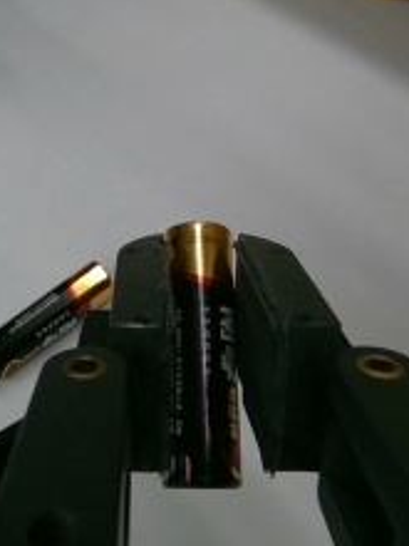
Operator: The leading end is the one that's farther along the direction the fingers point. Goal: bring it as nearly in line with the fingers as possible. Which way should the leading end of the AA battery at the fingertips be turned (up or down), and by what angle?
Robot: Turn it down by 41°
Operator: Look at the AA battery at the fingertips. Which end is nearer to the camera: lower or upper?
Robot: Lower
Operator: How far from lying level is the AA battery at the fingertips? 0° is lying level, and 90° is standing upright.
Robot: 0°
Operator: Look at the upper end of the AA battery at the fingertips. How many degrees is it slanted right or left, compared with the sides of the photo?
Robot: 0°
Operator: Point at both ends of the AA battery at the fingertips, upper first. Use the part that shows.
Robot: (x=202, y=221) and (x=203, y=485)
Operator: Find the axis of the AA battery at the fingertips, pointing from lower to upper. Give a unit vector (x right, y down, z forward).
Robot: x=0.00, y=-0.88, z=0.48
